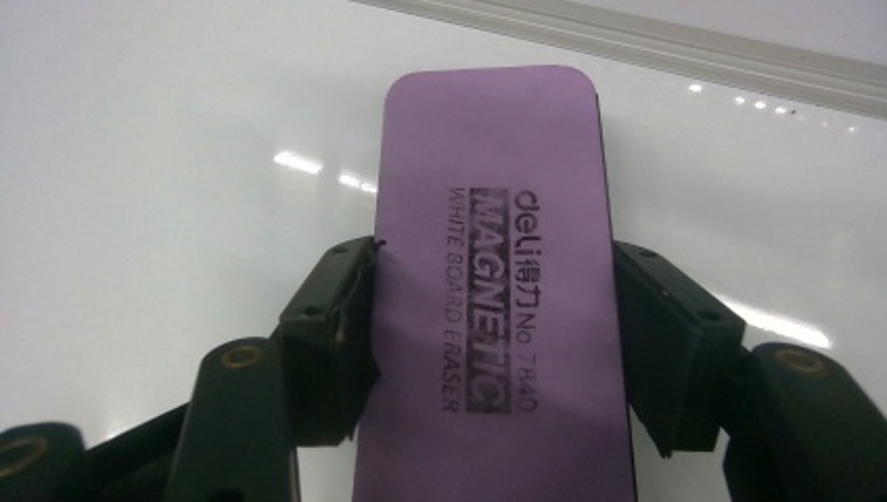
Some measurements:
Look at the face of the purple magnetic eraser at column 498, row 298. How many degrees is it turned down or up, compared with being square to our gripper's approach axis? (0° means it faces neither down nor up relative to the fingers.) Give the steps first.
Normal (right, down, forward): x=-0.09, y=-0.25, z=-0.96
Fingers: x=-0.01, y=-0.29, z=0.96
Result: 32 deg up
